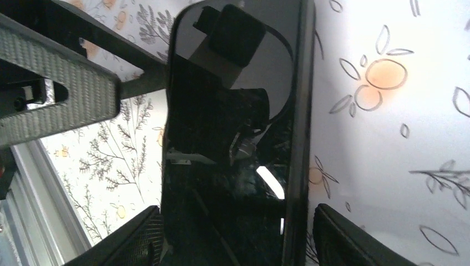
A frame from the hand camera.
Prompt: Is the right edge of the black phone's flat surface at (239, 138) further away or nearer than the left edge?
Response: nearer

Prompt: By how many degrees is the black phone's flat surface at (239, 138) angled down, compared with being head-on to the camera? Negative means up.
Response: -1

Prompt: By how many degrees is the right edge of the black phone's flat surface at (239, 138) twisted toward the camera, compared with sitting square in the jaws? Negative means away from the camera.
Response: 18

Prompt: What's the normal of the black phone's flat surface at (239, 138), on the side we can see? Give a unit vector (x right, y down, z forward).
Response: (-0.34, -0.04, -0.94)

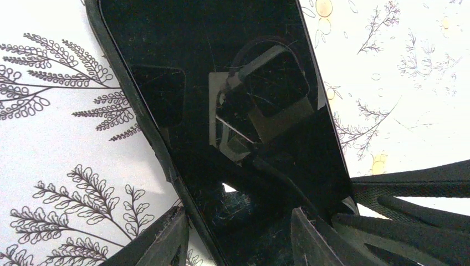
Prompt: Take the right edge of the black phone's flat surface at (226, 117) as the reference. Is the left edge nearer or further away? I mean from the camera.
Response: nearer

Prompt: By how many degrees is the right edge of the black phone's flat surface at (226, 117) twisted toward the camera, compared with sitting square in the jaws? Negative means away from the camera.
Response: -25

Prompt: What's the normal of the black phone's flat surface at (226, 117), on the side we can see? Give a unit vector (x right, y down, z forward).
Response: (0.40, 0.10, -0.91)

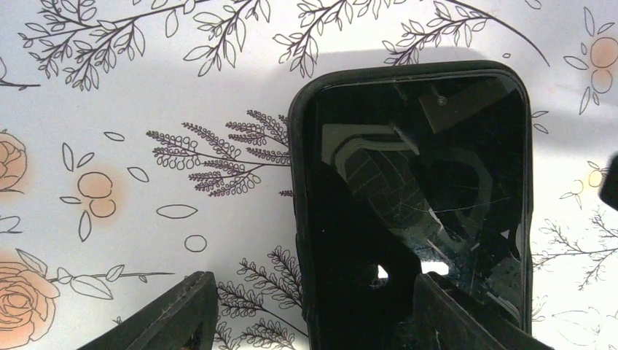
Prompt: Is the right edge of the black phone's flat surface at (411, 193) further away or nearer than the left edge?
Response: further away

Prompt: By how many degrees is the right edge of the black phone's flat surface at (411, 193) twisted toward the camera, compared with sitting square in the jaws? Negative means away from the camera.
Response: -12

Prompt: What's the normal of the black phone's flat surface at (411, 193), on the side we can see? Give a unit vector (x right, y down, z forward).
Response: (0.18, 0.13, -0.97)

